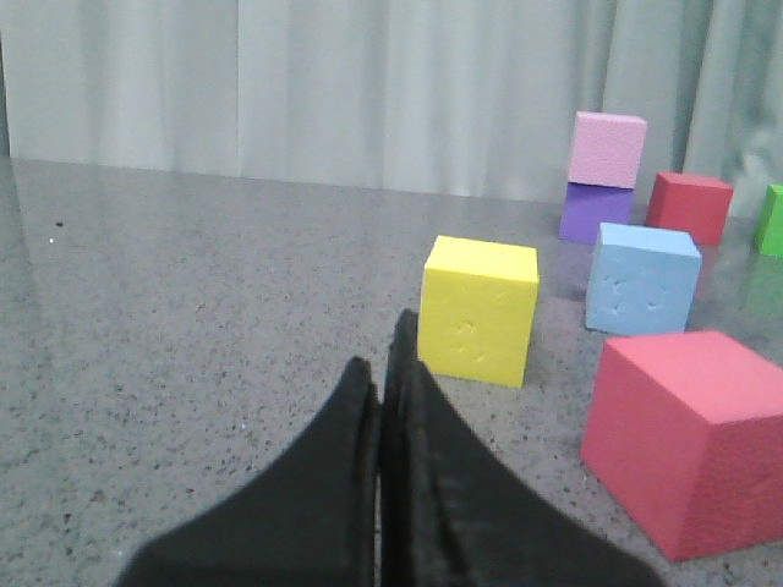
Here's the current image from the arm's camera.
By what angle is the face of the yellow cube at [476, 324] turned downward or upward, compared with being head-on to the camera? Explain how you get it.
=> Normal (right, down, forward): [-0.21, 0.35, -0.91]
Result: 24 degrees downward
